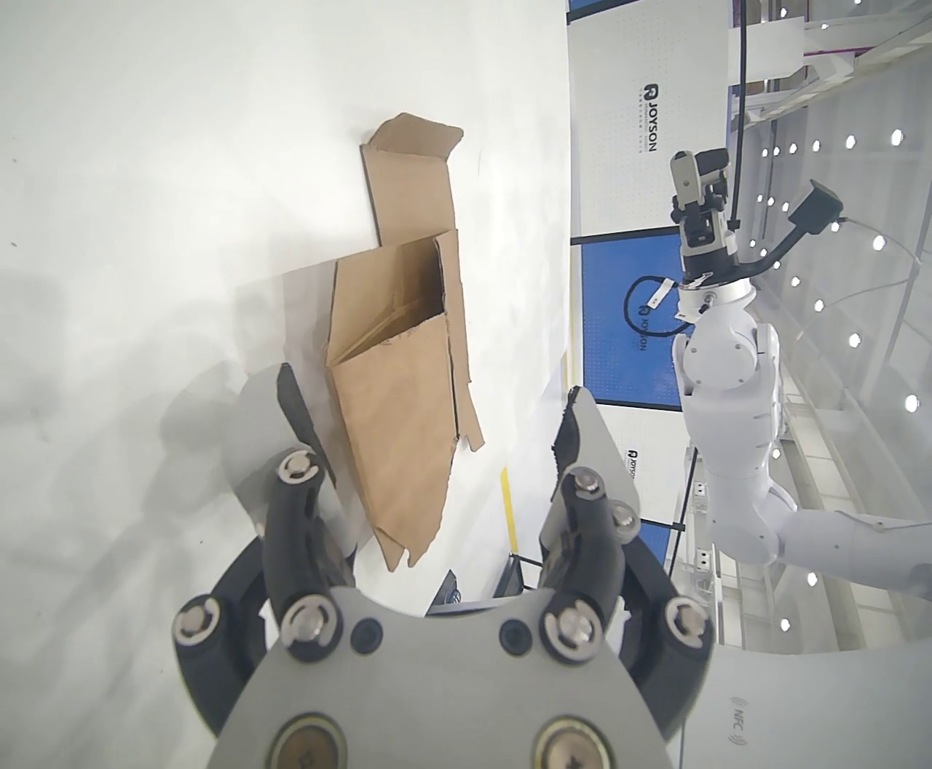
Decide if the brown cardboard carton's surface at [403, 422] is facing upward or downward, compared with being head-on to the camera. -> down
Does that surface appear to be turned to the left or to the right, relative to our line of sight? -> right
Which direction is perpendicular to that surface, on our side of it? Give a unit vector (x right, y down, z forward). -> [0.89, 0.16, -0.43]
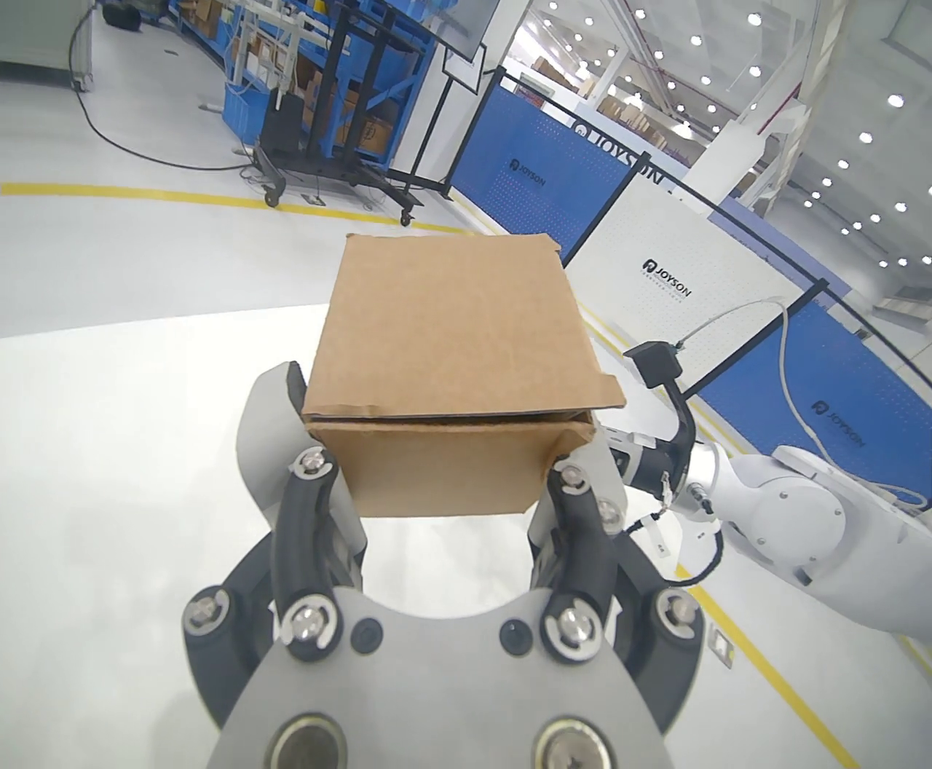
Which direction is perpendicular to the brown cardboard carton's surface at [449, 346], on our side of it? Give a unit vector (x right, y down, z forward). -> [0.10, -0.58, -0.81]
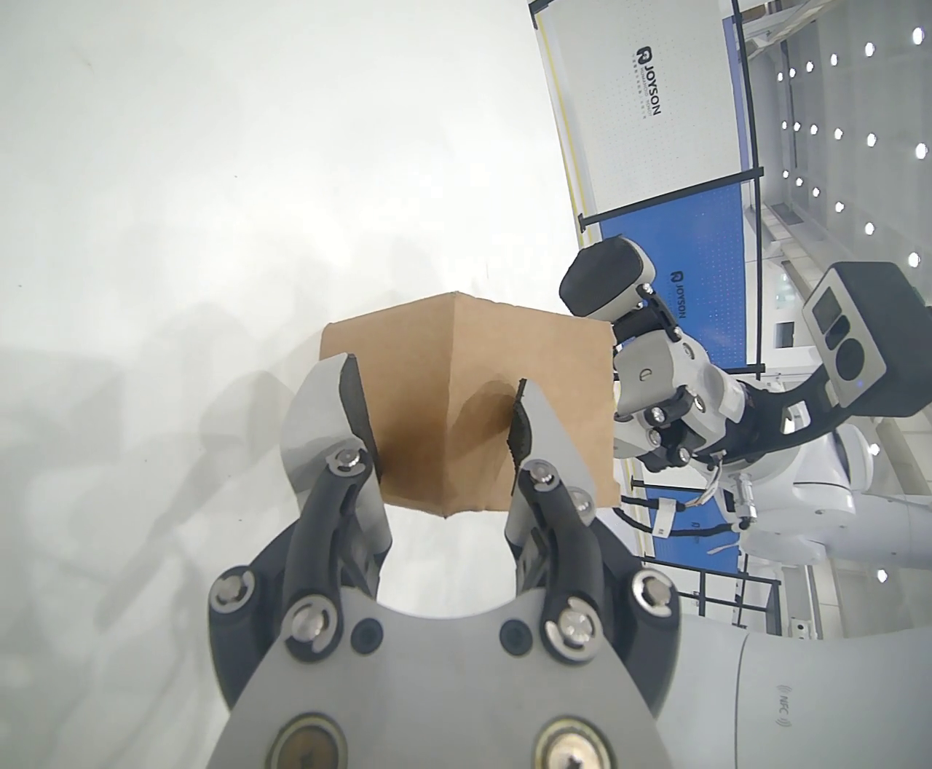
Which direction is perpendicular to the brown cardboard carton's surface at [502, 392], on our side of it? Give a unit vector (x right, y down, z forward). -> [0.49, -0.08, -0.87]
